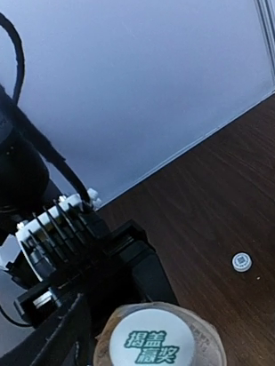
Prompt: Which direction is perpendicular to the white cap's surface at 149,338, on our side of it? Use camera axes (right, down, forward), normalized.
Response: (-0.10, -0.57, -0.82)

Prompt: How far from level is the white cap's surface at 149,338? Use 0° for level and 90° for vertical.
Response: 22°

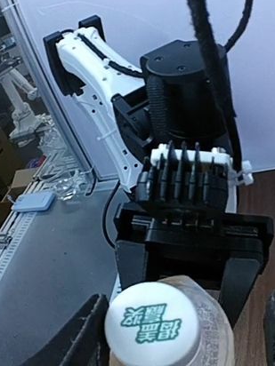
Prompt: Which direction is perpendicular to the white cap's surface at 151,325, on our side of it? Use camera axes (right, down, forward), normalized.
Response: (-0.23, -0.54, -0.81)

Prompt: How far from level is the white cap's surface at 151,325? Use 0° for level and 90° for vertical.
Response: 19°

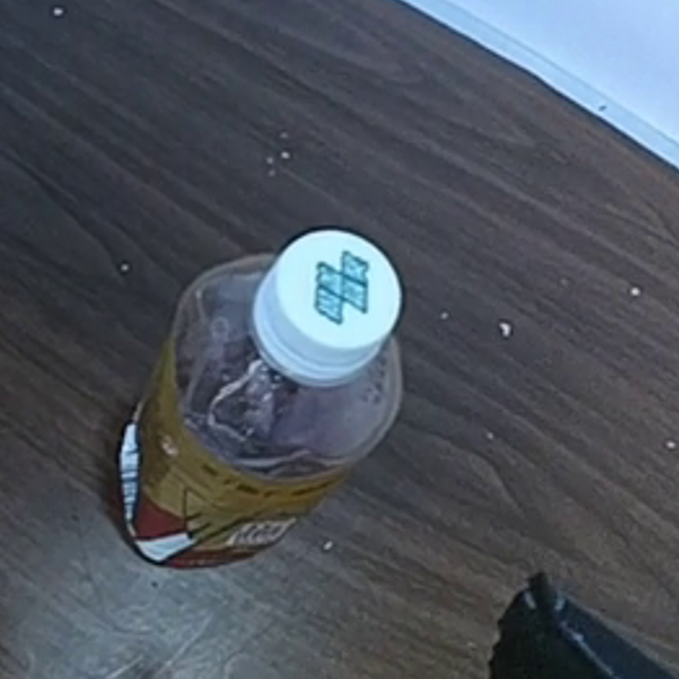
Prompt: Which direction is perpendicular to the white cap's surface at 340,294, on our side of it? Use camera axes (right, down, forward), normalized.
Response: (0.29, -0.37, -0.88)

